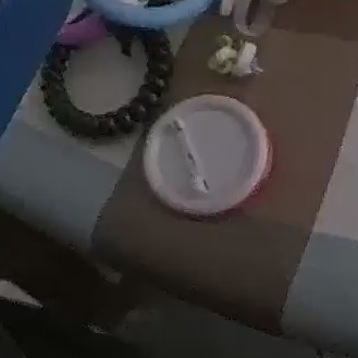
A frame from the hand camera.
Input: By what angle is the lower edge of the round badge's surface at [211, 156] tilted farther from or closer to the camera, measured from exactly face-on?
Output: 20 degrees closer
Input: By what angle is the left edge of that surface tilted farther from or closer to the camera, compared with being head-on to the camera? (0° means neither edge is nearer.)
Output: 21 degrees farther
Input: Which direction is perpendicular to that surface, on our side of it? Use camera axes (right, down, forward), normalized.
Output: (-0.39, -0.29, -0.88)
